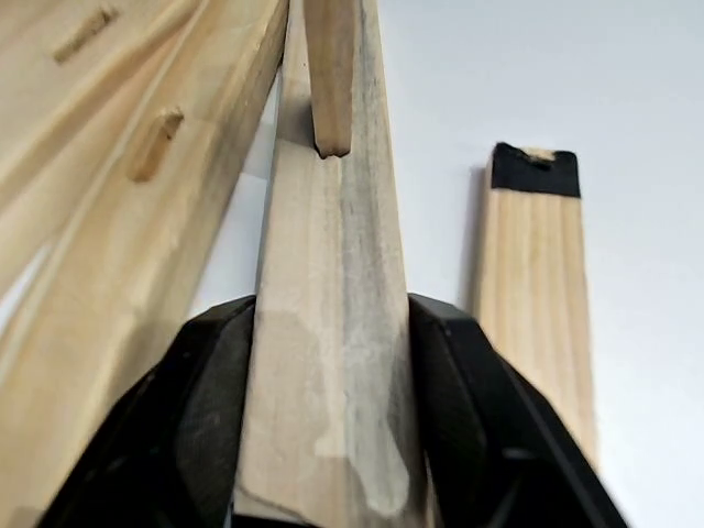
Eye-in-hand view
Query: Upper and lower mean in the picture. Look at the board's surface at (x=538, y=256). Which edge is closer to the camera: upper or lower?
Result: Lower.
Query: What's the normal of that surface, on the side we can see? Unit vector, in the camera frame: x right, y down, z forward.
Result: x=-0.03, y=-0.50, z=-0.87
